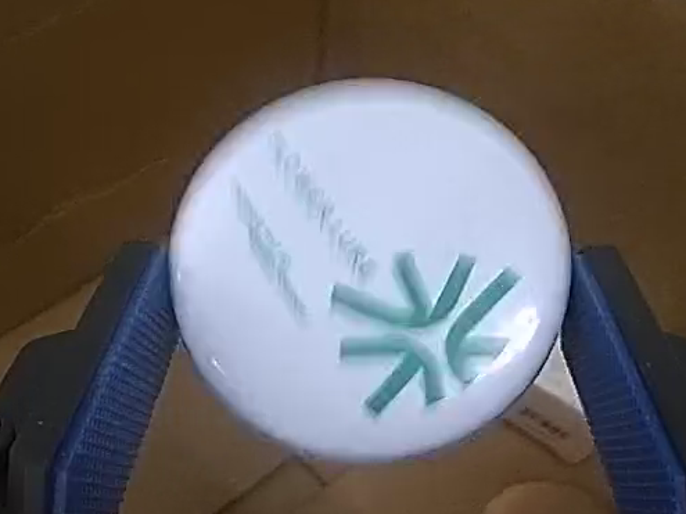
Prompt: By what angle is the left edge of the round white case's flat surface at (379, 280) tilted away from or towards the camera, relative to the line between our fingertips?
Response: Away by 2 degrees

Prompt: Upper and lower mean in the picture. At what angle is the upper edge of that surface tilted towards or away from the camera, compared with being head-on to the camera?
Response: Away by 15 degrees

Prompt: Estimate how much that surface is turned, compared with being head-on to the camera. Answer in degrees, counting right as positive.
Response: 0

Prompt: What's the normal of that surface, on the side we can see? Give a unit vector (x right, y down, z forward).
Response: [-0.04, -0.29, -0.96]

